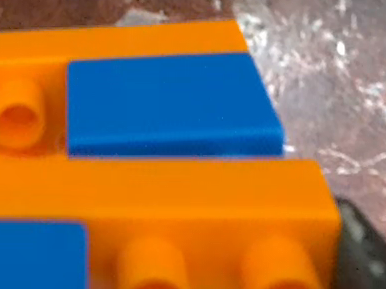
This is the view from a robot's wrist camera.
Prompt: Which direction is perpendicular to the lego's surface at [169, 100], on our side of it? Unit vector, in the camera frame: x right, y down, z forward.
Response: x=0.06, y=-0.69, z=-0.72

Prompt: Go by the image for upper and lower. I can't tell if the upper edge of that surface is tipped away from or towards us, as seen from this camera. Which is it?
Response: Away from us

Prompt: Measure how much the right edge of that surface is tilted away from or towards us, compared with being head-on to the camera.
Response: Away from us by 3 degrees

